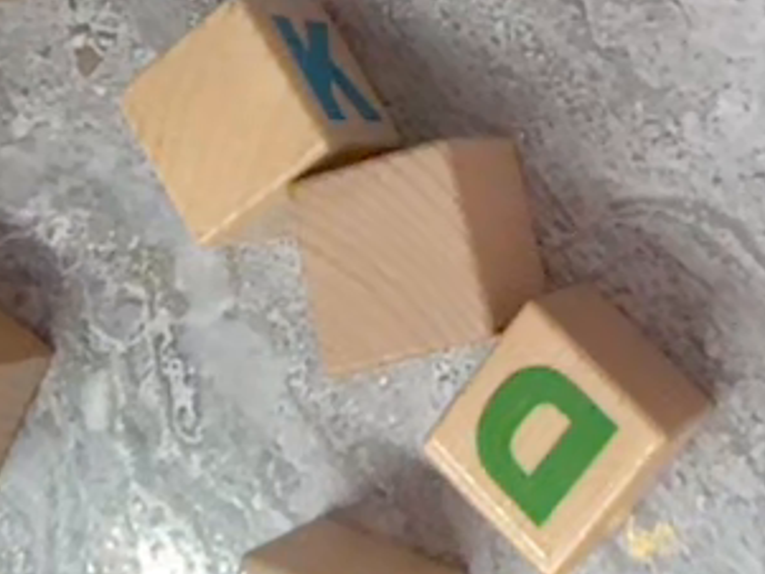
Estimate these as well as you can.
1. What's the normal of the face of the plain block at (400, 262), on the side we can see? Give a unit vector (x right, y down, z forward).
(-0.42, 0.09, -0.90)
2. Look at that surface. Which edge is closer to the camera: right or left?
right
